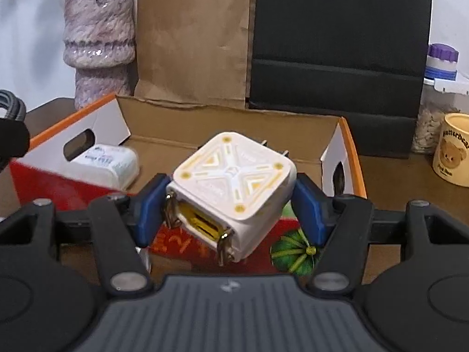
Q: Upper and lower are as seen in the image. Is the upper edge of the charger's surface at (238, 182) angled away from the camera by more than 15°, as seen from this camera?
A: Yes
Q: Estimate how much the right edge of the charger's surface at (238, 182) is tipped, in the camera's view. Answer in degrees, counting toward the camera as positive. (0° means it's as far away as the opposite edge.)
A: -1
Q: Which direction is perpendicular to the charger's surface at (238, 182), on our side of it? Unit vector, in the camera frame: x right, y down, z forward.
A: [0.01, -0.65, -0.76]
